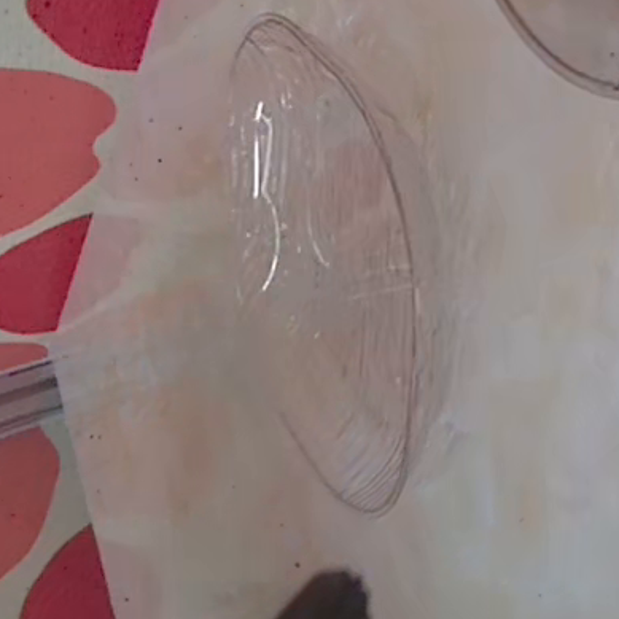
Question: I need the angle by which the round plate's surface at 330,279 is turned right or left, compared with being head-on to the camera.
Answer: left by 68°

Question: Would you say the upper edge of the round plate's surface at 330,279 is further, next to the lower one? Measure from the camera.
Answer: nope

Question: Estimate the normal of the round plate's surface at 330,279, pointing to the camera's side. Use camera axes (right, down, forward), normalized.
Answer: (-0.90, 0.25, -0.35)

